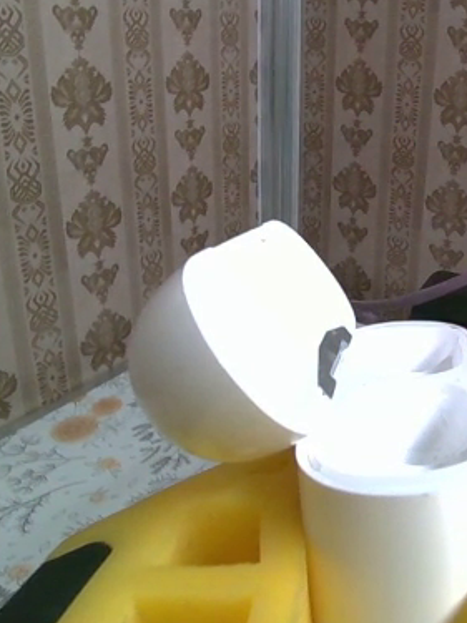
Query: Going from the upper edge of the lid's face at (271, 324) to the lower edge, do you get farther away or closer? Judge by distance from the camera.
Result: Closer.
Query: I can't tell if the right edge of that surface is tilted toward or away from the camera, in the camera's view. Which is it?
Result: Away.
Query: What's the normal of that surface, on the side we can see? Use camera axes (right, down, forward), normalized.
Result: [0.55, -0.53, -0.65]
